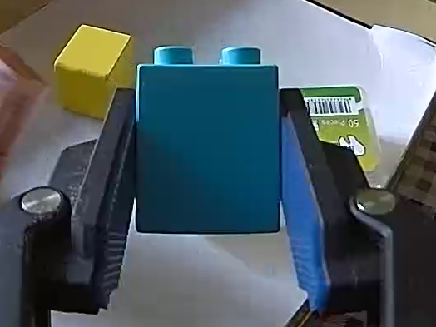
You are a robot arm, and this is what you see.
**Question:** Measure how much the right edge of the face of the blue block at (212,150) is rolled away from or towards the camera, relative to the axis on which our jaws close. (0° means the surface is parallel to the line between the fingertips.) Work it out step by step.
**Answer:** Normal (right, down, forward): (0.00, 0.13, -0.99)
Line between the fingertips: (1.00, 0.00, 0.03)
Result: Towards by 2°

